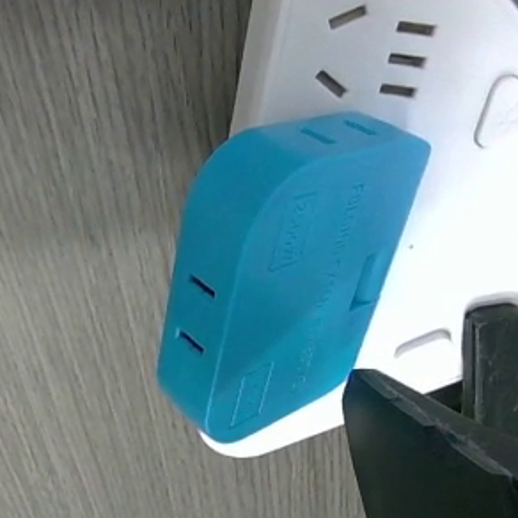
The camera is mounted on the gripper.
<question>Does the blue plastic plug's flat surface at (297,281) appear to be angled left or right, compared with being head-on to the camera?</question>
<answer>right</answer>
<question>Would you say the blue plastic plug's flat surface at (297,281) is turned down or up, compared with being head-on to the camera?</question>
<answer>down</answer>
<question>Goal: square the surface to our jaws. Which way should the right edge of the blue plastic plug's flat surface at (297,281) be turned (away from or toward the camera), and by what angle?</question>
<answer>turn it 37° toward the camera</answer>
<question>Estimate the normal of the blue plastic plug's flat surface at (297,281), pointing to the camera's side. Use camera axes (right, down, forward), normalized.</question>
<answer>(0.70, 0.44, -0.57)</answer>
